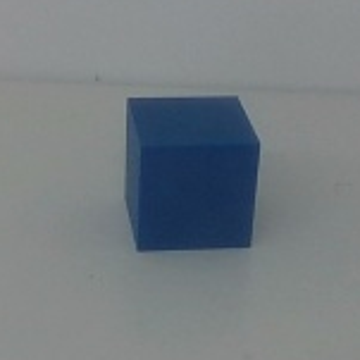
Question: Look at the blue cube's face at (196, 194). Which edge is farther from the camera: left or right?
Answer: right

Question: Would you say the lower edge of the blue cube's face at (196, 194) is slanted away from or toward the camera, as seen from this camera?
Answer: away

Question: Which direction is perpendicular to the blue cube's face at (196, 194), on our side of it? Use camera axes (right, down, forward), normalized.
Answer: (0.11, 0.58, -0.81)

